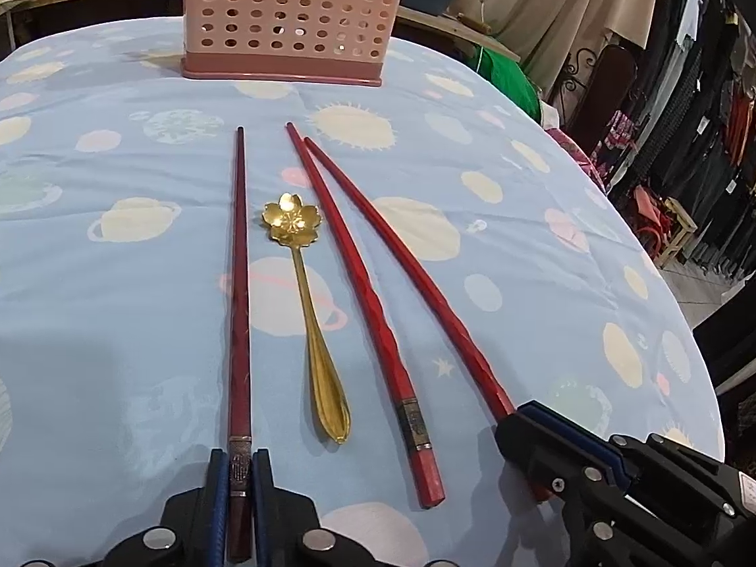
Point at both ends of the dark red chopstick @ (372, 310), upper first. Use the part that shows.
(288, 123) and (434, 506)
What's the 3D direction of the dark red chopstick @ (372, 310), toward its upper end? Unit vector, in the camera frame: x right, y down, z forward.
[-0.32, -0.77, 0.55]
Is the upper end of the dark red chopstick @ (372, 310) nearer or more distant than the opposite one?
more distant
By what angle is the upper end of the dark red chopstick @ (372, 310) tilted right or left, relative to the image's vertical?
left by 21°
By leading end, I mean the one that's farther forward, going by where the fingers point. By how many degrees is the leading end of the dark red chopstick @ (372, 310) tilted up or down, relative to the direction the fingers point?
up by 45°
